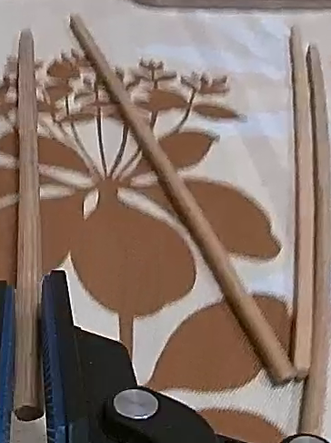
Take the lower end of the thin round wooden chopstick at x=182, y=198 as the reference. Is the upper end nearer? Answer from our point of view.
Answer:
No
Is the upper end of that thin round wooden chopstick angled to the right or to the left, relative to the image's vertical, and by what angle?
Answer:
Left by 30°
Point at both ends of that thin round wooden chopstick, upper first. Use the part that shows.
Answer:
x=69, y=17 and x=284, y=383
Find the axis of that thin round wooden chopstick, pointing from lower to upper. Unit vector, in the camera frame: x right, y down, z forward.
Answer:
x=-0.38, y=-0.69, z=0.61
